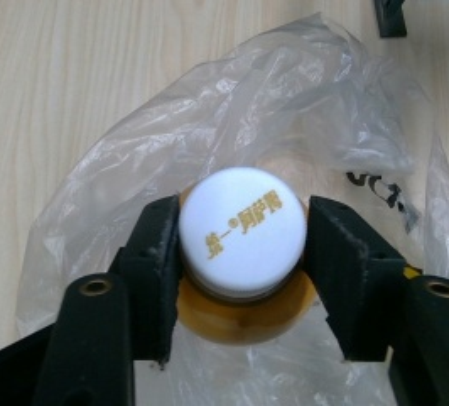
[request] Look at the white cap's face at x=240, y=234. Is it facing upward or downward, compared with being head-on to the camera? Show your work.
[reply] Normal (right, down, forward): (0.03, -0.34, -0.94)
Result: Up.
